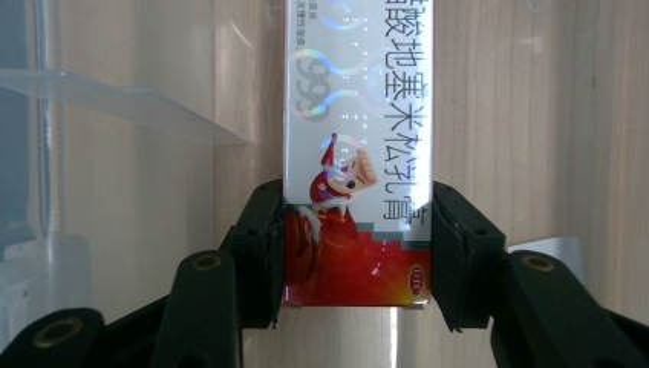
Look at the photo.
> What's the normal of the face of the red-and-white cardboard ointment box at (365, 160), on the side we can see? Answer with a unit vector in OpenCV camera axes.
x=-0.04, y=0.00, z=-1.00
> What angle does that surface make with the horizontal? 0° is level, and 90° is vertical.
4 degrees
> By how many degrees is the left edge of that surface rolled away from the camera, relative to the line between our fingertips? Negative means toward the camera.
3
